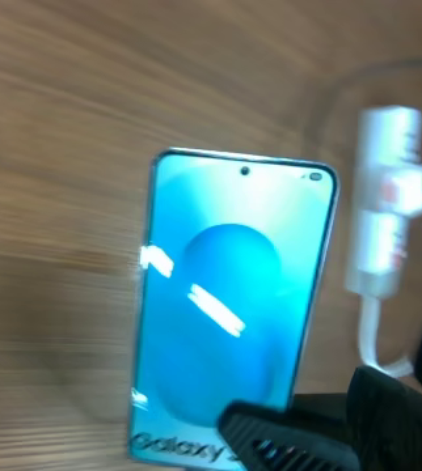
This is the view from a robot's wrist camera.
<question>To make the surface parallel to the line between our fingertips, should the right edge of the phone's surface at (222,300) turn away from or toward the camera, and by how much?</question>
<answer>Turn it away from the camera by 3°.</answer>
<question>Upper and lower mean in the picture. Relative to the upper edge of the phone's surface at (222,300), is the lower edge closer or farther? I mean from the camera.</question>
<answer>Farther.</answer>
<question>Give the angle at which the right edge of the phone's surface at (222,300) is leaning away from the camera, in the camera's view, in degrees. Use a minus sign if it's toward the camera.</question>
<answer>6</answer>
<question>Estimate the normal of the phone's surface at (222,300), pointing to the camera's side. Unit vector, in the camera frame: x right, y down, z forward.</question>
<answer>x=0.08, y=0.31, z=-0.95</answer>
